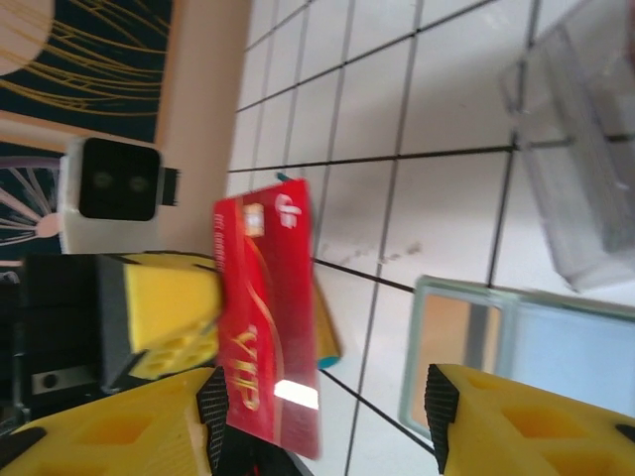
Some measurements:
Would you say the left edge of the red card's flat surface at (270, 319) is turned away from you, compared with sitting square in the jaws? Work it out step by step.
Normal (right, down, forward): [-0.70, -0.02, -0.72]
Line between the fingertips: [1.00, -0.02, -0.01]
Result: Yes.
